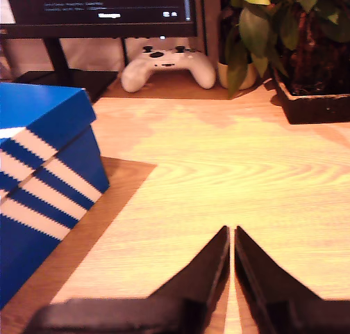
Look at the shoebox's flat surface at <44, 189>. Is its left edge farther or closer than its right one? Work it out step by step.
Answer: Normal (right, down, forward): (0.91, 0.18, -0.38)
Result: Closer.
